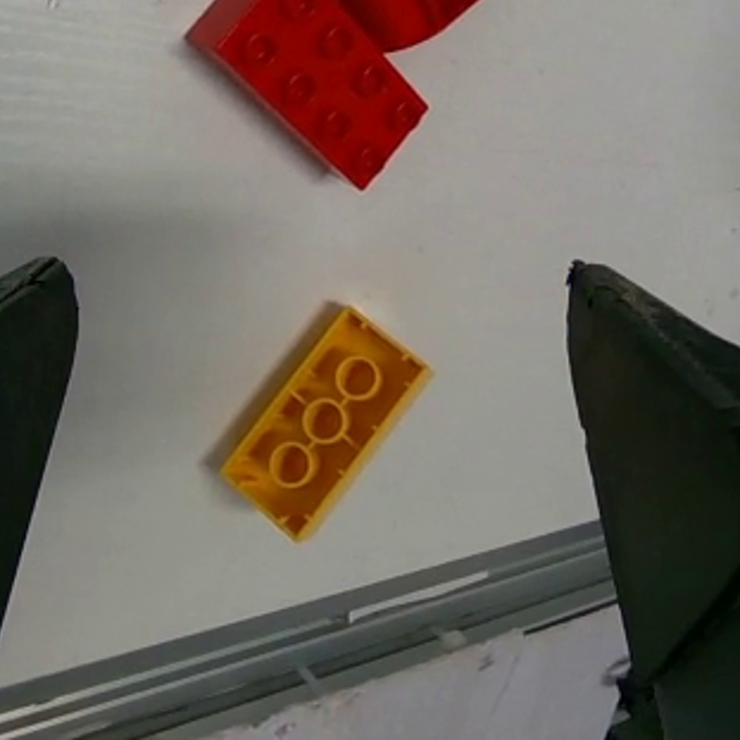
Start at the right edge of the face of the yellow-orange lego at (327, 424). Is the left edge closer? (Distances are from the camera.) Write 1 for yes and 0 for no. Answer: 0
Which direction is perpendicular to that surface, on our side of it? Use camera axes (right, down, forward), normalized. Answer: (-0.25, -0.11, -0.96)
